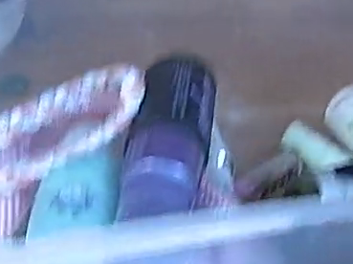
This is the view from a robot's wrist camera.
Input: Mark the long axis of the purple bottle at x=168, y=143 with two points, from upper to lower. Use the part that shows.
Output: x=189, y=56 and x=147, y=229
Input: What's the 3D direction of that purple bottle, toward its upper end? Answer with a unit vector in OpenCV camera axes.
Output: (0.16, -0.66, 0.74)
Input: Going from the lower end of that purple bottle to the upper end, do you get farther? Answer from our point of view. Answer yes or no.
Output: Yes.
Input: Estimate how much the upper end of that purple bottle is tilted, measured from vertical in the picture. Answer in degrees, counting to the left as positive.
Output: -14
